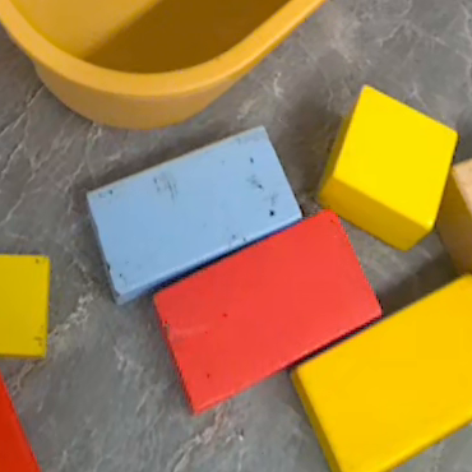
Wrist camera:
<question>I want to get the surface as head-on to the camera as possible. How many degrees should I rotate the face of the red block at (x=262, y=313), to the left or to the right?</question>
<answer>Turn it to the left by 9 degrees</answer>
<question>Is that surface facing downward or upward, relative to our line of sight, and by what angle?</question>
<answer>Upward by 8 degrees</answer>
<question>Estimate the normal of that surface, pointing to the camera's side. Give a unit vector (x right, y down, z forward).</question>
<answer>(0.13, -0.20, -0.97)</answer>
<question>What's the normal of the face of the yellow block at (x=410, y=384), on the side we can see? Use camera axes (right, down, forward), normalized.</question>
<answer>(0.12, -0.21, -0.97)</answer>
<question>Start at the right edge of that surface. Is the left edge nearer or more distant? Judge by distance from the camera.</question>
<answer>Nearer</answer>
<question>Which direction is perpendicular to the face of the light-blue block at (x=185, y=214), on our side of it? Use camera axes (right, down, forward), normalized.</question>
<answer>(0.14, -0.19, -0.97)</answer>
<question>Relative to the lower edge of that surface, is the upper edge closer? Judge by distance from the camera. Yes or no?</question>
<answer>No</answer>
